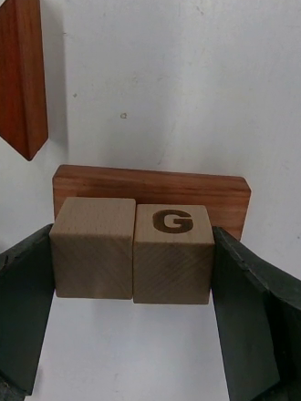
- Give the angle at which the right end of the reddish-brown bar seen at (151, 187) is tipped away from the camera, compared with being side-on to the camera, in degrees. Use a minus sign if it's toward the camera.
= 4
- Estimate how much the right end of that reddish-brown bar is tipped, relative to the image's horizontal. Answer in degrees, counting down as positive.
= 6
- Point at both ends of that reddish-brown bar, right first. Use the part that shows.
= (250, 198) and (52, 176)
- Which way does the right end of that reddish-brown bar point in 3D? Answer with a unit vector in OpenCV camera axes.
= (0.99, 0.11, 0.06)
